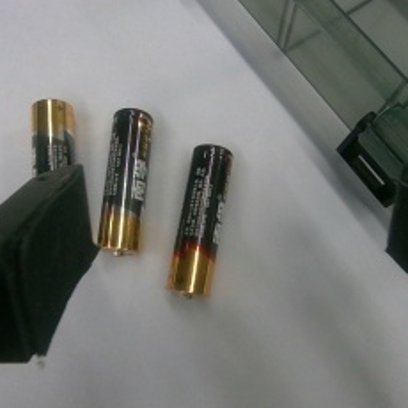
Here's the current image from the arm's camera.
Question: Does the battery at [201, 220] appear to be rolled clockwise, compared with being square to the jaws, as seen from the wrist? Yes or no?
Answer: Yes

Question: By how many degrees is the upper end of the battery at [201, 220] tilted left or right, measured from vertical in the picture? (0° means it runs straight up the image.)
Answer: Right by 12°

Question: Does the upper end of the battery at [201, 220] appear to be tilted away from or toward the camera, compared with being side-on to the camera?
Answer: Away

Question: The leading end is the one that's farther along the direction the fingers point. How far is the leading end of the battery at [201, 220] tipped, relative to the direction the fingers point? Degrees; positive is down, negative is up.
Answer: -58

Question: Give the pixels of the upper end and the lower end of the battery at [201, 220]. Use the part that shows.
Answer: [217, 145] and [185, 296]

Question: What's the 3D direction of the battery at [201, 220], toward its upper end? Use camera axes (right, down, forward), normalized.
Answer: [0.20, -0.96, 0.21]

